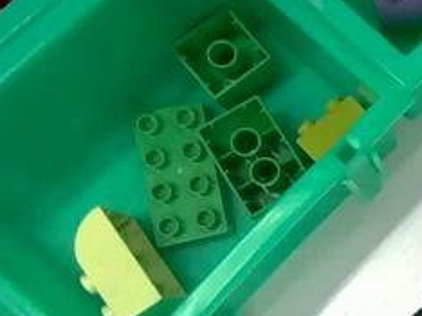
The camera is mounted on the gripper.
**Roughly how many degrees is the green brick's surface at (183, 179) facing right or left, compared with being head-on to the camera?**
21° left.

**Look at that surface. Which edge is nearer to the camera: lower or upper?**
The lower edge.

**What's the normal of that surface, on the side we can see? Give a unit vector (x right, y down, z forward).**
[-0.32, -0.19, -0.93]

